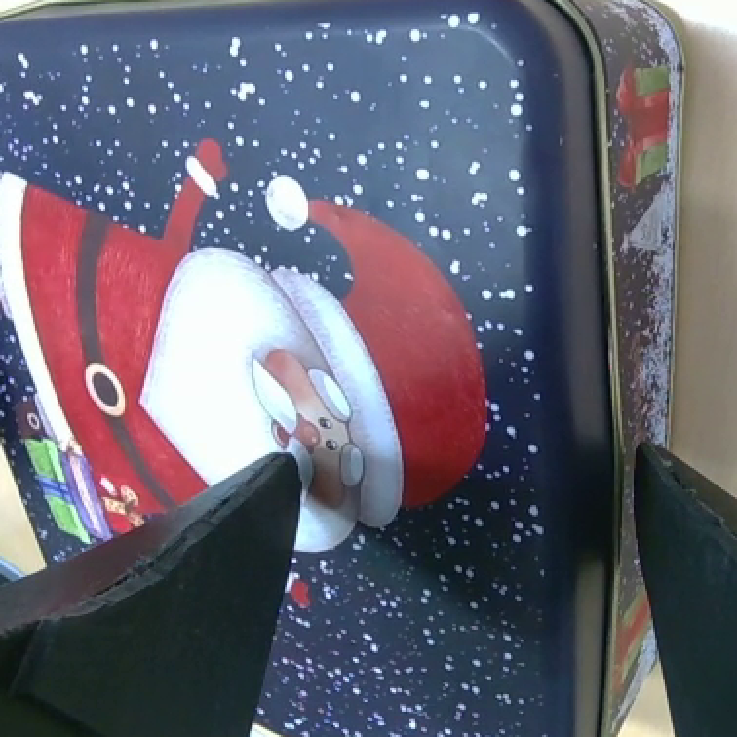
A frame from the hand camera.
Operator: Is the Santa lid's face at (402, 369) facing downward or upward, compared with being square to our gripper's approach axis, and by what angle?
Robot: 27° upward
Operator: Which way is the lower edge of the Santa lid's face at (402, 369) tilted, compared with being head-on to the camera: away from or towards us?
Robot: Away from us
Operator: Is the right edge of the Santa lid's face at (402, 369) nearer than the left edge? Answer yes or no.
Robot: Yes
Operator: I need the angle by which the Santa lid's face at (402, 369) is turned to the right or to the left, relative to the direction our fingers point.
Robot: 31° to the left
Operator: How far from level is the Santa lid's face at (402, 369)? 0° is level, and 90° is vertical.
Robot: 1°
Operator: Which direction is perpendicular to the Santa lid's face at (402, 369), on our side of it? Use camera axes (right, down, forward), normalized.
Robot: [-0.60, 0.35, -0.72]
